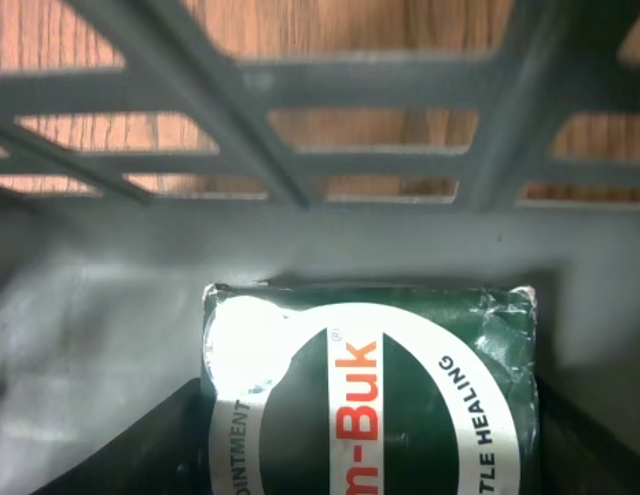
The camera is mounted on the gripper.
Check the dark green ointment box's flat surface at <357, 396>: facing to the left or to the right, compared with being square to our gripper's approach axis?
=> Left.
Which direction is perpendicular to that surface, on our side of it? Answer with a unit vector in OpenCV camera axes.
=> x=-0.20, y=-0.11, z=-0.97
